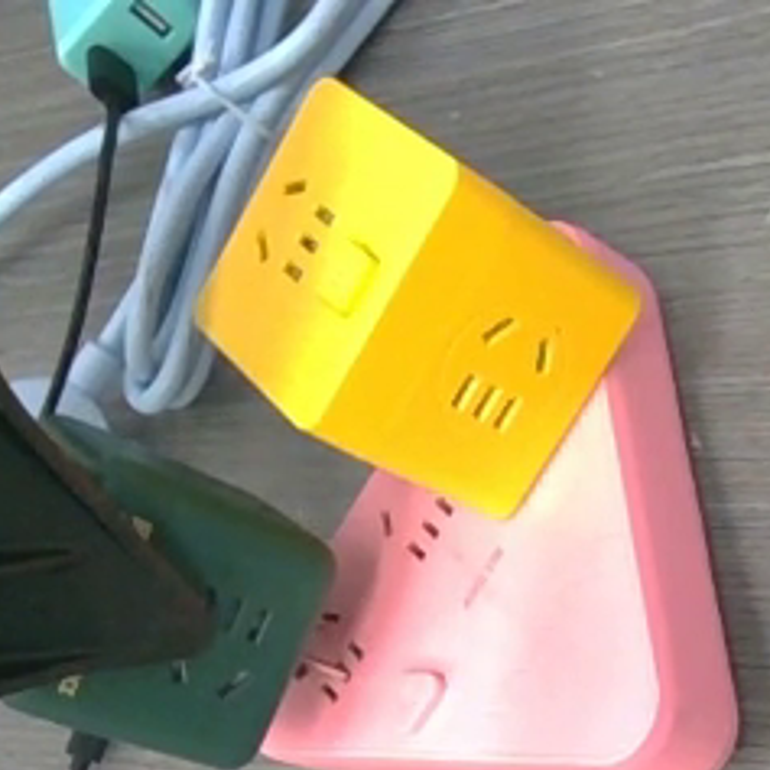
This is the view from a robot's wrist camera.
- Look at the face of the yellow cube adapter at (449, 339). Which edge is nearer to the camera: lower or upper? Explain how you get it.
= Normal (right, down, forward): (0.42, 0.40, -0.81)
Result: upper
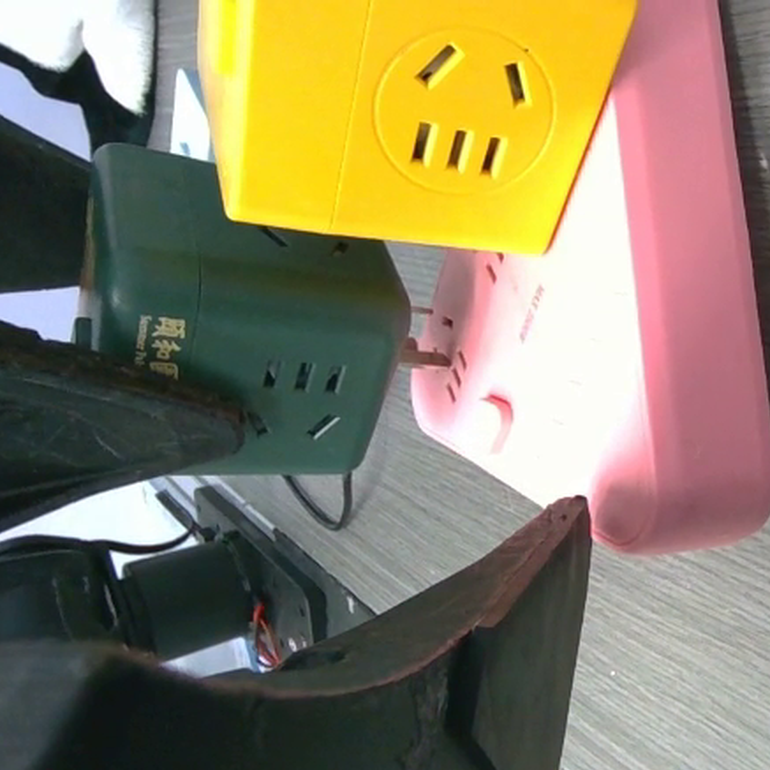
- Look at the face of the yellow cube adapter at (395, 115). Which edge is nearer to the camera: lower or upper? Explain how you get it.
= Normal (right, down, forward): (0.14, 0.67, -0.72)
Result: upper
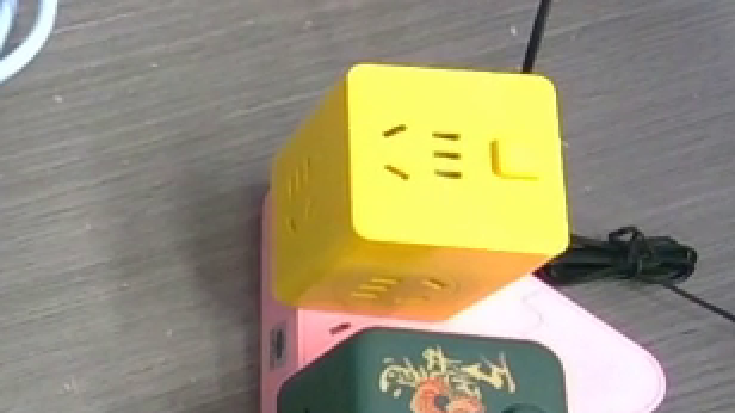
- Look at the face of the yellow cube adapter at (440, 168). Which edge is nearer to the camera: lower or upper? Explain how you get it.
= Normal (right, down, forward): (0.40, -0.41, -0.82)
Result: lower
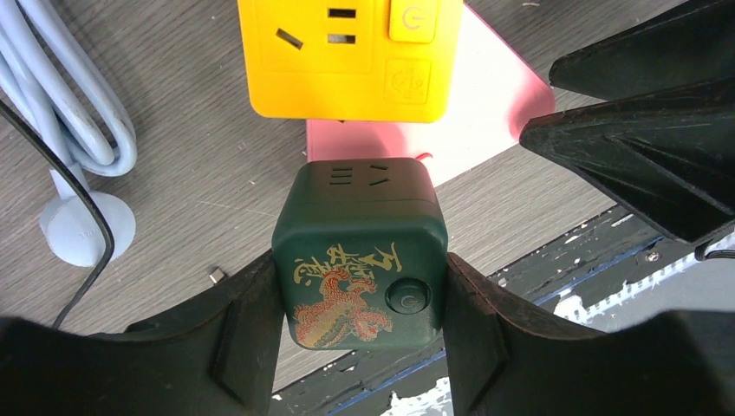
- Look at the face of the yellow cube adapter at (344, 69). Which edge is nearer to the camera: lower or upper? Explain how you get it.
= Normal (right, down, forward): (0.06, 0.59, -0.80)
Result: upper
